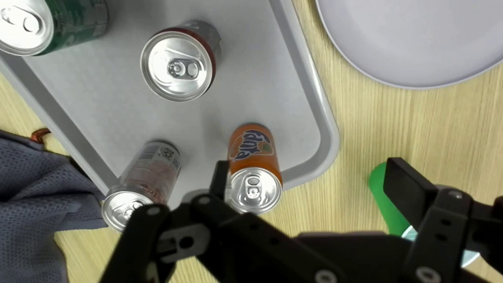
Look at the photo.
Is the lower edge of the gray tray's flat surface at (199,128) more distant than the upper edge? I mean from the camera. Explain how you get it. Normal (right, down, forward): [0.02, 0.44, -0.90]
Result: Yes.
